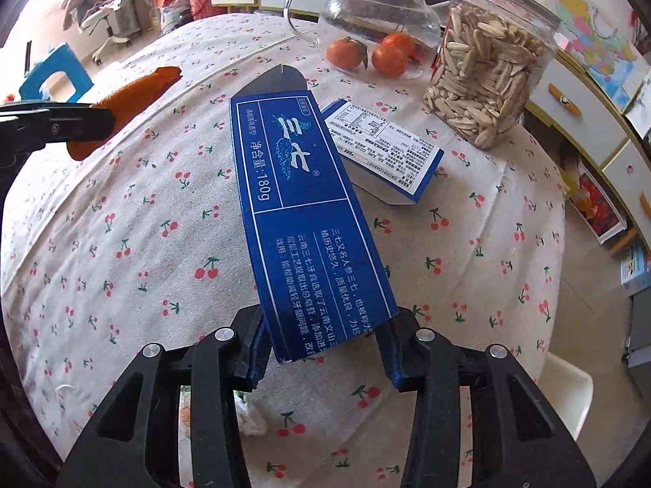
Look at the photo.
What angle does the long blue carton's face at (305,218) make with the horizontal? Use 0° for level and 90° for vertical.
8 degrees

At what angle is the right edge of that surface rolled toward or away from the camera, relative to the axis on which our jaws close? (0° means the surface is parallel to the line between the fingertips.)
9 degrees away

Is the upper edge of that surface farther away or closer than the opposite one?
farther away

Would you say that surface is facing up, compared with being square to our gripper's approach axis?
yes

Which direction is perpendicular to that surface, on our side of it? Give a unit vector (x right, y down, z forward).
x=0.15, y=-0.28, z=-0.95

